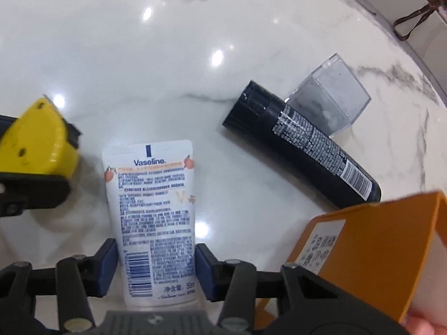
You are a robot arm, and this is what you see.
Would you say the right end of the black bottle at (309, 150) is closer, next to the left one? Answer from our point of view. No.
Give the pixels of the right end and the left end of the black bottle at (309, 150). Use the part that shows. (371, 212) and (239, 96)
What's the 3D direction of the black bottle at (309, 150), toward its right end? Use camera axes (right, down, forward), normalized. [0.80, 0.59, 0.07]
